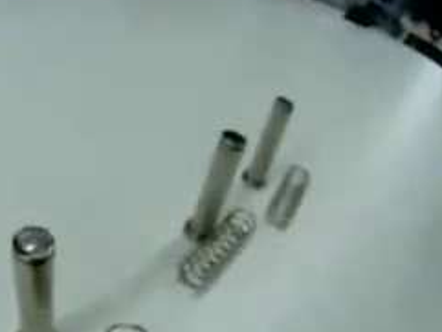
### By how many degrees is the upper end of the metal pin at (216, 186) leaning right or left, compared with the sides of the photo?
20° right

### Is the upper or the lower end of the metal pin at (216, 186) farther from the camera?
the lower end

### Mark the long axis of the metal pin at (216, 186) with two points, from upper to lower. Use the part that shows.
(236, 132) and (195, 241)

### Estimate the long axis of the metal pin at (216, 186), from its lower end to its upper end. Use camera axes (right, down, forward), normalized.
x=0.29, y=-0.79, z=-0.54

